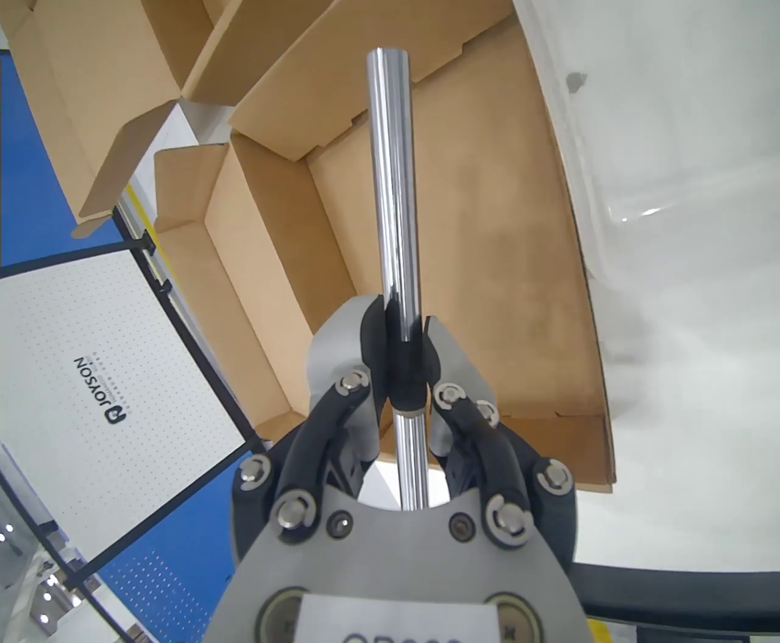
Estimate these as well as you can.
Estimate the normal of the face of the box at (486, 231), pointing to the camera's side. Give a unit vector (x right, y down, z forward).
[-0.47, 0.37, -0.80]
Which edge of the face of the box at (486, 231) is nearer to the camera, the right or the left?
right
